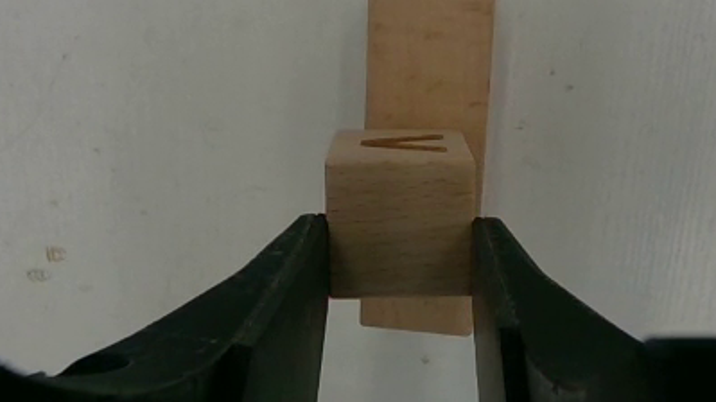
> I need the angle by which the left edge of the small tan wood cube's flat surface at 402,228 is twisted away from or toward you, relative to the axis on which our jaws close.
0°.
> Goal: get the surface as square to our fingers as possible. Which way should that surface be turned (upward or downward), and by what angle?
Turn it down by 39°.
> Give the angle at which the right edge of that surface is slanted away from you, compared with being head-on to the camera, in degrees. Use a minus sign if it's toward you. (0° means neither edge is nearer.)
-2
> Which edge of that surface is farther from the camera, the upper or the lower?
Lower.
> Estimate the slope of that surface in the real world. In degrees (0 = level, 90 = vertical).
7°.
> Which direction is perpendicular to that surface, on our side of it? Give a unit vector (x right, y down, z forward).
[-0.09, 0.22, -0.97]
